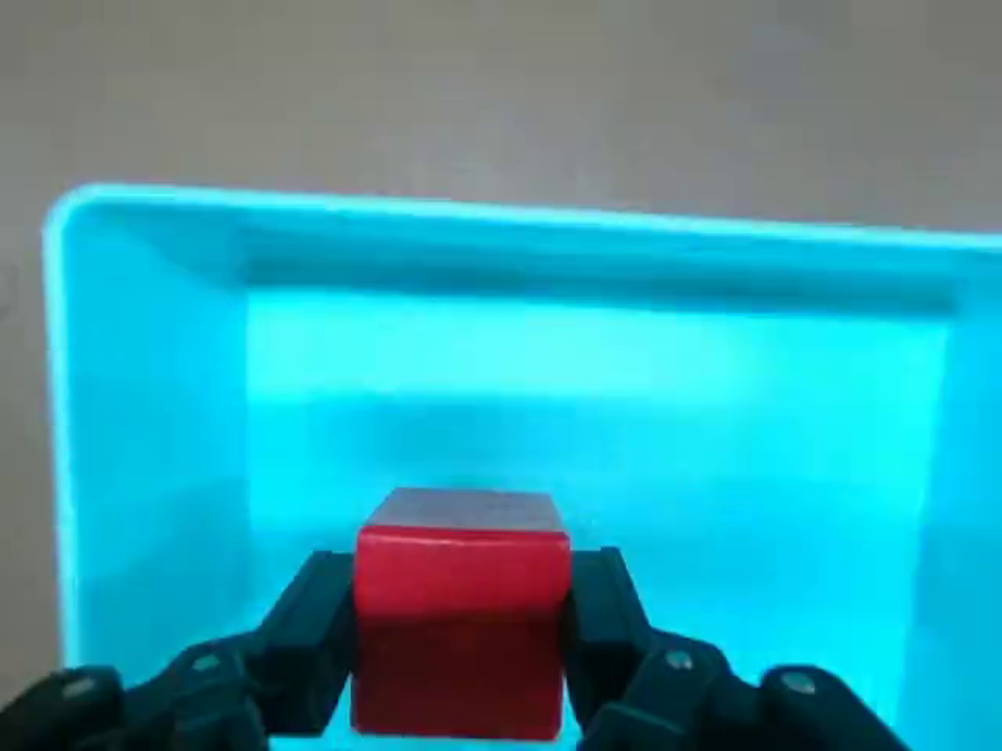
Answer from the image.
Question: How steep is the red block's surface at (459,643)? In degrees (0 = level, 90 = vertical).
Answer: 2 degrees

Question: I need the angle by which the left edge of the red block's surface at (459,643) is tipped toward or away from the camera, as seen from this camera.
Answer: Away from the camera by 4 degrees

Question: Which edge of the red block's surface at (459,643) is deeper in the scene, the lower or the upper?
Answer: The lower edge

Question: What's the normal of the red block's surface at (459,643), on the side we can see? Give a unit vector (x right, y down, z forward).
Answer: x=0.00, y=0.10, z=-1.00

